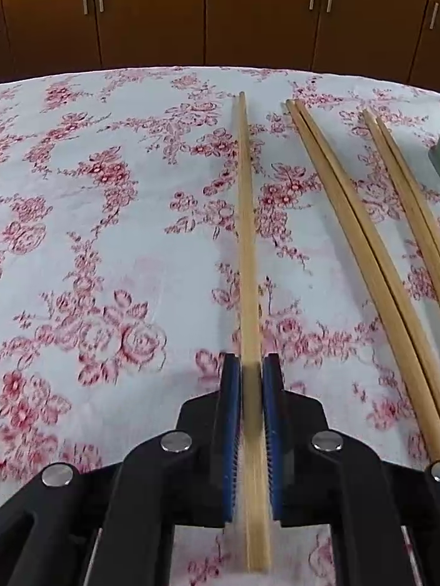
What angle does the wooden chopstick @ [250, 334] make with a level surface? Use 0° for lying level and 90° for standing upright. 1 degree
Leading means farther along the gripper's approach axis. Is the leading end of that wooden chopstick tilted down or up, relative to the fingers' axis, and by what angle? 37 degrees up
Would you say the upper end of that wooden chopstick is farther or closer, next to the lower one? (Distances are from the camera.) farther
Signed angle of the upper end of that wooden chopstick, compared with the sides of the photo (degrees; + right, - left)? -2
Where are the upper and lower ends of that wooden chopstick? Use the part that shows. [242, 92] and [258, 572]
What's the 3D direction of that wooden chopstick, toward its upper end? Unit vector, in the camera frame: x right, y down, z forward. (0.02, -0.83, 0.56)
